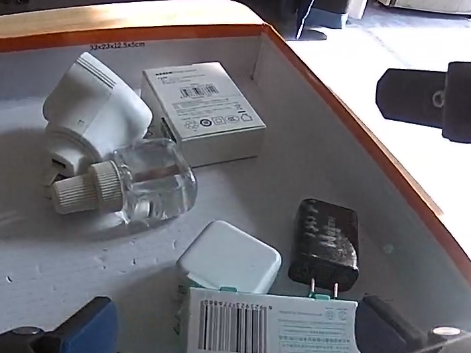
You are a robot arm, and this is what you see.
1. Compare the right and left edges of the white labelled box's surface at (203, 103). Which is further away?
The right edge.
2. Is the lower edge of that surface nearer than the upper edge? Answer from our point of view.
Yes.
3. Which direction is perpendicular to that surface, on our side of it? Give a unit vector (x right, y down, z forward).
x=0.19, y=-0.70, z=-0.69
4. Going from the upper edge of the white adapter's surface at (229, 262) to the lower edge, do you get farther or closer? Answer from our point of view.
Closer.
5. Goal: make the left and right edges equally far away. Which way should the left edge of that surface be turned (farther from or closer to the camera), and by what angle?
Turn it 15° farther from the camera.
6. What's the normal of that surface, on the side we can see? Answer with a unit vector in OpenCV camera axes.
x=0.22, y=-0.70, z=-0.68
